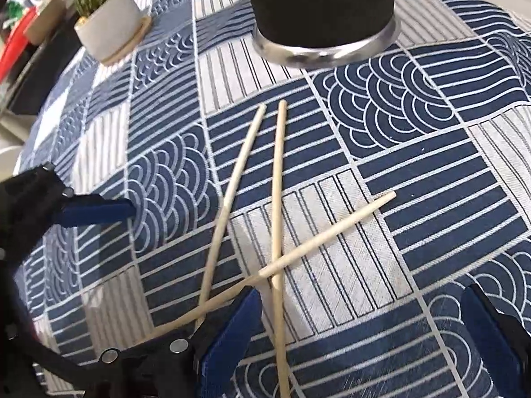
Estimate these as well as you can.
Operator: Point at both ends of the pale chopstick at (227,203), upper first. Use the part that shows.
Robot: (264,104) and (202,306)
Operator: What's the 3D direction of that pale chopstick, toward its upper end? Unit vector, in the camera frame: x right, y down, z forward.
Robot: (0.28, -0.93, 0.23)
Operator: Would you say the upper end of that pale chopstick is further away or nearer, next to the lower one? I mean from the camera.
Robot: Further away.
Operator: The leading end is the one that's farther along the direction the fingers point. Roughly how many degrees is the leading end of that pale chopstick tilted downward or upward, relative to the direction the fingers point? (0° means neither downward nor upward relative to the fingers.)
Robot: Up by 60°.
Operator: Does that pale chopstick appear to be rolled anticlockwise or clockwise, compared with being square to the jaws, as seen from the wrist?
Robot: Clockwise.
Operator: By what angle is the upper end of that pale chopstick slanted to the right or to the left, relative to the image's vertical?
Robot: Right by 17°.
